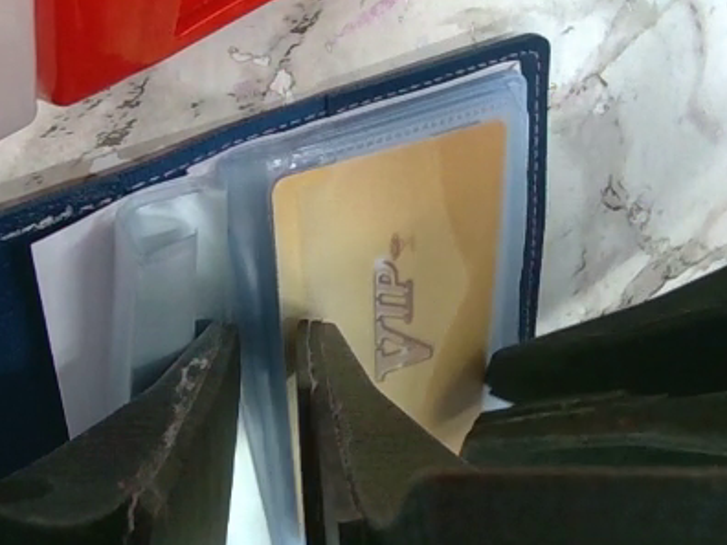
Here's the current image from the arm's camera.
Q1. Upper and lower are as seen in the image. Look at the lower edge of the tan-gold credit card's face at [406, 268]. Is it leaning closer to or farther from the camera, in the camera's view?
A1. farther from the camera

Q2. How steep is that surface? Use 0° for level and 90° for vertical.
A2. 4 degrees

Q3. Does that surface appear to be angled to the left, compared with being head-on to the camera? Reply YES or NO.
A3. NO

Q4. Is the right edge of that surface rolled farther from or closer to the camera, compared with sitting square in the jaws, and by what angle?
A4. farther from the camera by 34 degrees

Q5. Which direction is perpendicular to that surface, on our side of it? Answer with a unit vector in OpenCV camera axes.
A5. [0.63, 0.26, -0.74]

